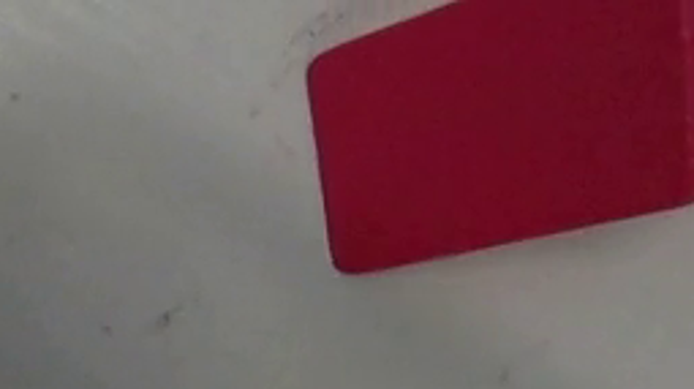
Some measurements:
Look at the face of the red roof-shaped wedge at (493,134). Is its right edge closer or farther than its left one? Closer
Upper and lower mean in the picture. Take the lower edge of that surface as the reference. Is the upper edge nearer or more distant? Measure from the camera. Nearer
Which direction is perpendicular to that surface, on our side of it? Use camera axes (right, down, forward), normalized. [-0.47, 0.22, -0.86]
